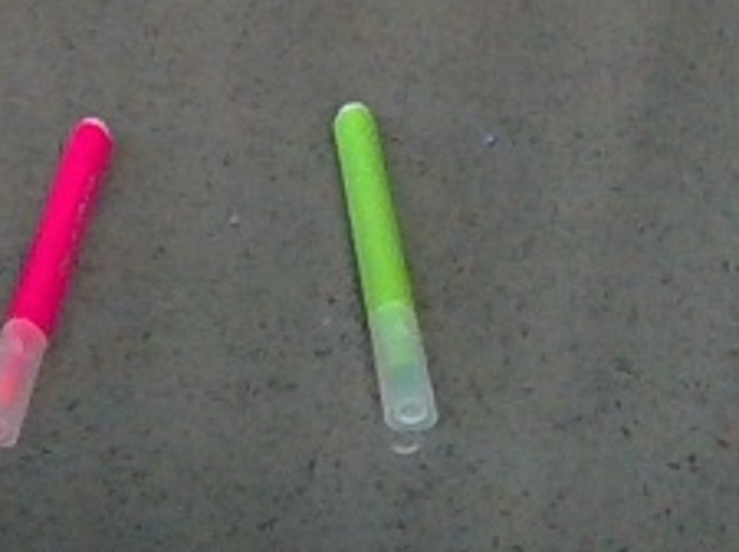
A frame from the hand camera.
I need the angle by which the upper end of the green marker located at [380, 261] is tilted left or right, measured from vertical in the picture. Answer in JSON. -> {"direction": "left", "degrees": 11}
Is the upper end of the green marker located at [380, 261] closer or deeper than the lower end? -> Deeper
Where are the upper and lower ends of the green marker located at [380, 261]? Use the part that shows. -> [349, 103] and [413, 430]
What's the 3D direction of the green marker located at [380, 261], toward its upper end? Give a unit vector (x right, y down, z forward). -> [-0.12, -0.73, 0.68]
